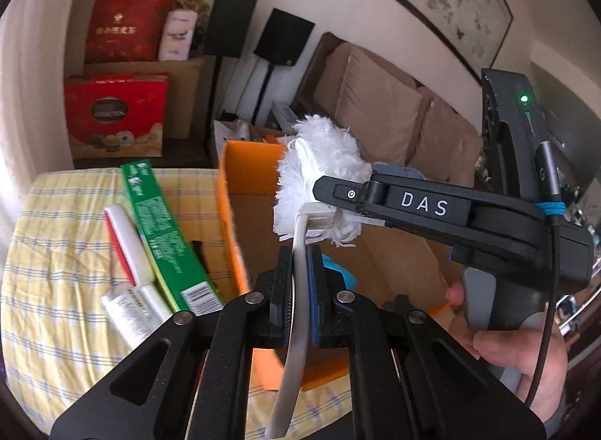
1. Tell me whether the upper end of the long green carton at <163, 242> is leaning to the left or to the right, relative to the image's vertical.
To the left.
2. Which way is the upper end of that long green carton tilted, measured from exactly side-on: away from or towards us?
Away from us.
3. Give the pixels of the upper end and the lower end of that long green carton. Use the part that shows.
<133, 160> and <206, 318>
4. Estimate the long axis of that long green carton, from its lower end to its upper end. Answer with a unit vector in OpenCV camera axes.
(-0.64, -0.70, 0.32)
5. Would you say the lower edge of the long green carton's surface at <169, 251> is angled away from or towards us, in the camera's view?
Towards us.
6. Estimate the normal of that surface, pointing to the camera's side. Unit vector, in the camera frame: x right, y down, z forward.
(0.35, -0.63, -0.69)
